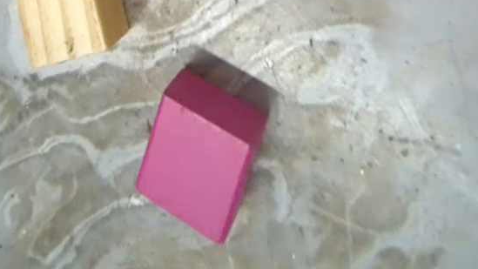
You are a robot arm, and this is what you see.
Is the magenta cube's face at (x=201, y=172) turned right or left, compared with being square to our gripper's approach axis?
Left

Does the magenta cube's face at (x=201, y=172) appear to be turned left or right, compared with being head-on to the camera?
Left

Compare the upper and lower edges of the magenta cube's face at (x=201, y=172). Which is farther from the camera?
The lower edge

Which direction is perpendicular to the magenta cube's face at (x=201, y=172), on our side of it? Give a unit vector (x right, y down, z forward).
x=-0.33, y=0.47, z=-0.82

